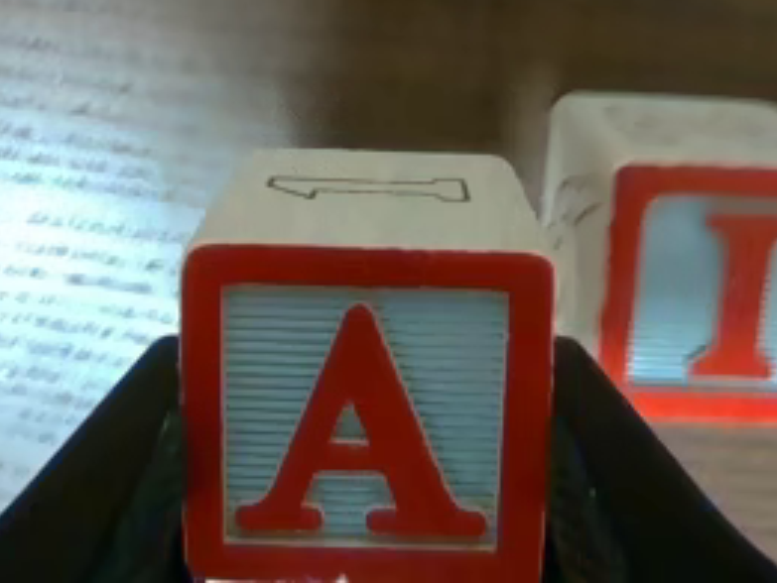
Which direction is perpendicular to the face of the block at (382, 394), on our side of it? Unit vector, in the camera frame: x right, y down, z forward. [0.02, 0.32, -0.95]
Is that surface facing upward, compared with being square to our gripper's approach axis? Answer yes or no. Yes
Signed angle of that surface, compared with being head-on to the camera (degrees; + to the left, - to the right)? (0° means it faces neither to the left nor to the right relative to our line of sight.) -1
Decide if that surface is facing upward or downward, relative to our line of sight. Downward
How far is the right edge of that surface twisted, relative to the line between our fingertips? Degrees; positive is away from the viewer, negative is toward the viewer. -1
